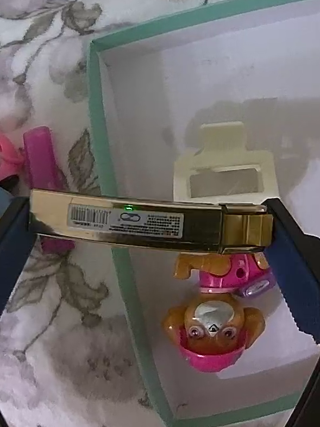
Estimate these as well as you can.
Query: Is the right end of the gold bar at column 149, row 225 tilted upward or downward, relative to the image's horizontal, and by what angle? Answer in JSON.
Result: {"direction": "down", "degrees": 6}
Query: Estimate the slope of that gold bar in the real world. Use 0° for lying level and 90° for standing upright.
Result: 7°
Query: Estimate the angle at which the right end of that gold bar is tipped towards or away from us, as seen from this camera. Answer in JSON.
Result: {"direction": "towards", "degrees": 3}
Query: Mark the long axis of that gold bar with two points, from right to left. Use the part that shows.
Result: column 272, row 232 and column 28, row 208
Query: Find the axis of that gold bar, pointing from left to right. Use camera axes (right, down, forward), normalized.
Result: [1.00, 0.09, -0.03]
